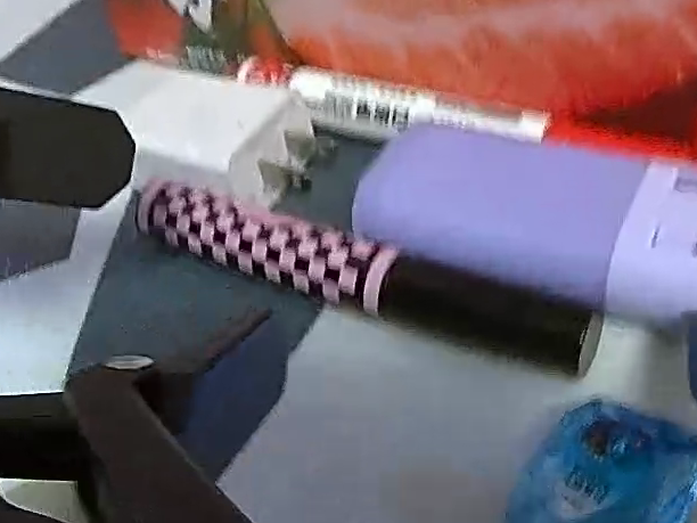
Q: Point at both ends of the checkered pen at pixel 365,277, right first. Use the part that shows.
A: 596,345 and 138,200
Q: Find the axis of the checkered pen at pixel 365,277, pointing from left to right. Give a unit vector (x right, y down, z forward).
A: x=0.83, y=0.26, z=-0.50
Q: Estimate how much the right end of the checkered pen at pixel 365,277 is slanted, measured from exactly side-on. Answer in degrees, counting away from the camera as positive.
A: -31
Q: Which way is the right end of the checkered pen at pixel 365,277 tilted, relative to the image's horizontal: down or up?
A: Down.
